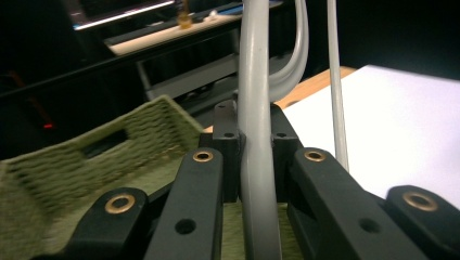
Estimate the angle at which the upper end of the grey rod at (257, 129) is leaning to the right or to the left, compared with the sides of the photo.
1° left
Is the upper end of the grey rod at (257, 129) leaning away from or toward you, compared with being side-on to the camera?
Away
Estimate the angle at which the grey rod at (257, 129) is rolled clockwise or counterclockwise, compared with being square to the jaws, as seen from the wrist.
0°
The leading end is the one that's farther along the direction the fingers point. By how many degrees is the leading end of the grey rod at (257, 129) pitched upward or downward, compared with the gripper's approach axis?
59° up
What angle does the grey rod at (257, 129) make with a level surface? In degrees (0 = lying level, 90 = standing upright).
42°
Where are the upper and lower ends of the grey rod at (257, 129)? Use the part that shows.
(254, 0) and (259, 259)
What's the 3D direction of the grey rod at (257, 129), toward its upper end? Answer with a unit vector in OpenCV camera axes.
[0.01, -0.97, 0.23]
